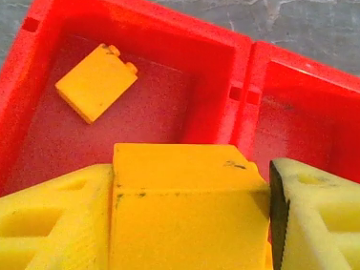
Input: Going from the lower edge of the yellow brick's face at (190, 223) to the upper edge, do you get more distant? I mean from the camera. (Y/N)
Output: N
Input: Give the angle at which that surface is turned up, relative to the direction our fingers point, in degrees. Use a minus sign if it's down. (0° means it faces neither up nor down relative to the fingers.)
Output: 21
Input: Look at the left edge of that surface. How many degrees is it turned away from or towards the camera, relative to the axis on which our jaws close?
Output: Towards by 15 deg
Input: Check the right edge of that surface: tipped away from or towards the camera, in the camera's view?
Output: Away
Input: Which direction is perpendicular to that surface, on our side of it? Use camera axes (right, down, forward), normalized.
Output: (0.20, 0.32, -0.93)
